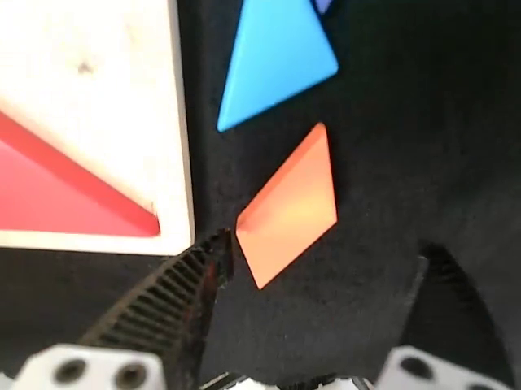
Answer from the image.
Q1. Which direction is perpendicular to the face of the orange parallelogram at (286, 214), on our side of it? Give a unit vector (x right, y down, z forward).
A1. [-0.04, 0.64, -0.76]

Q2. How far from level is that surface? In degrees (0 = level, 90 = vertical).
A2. 4°

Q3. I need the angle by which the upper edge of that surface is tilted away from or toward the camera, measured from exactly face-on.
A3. 43° toward

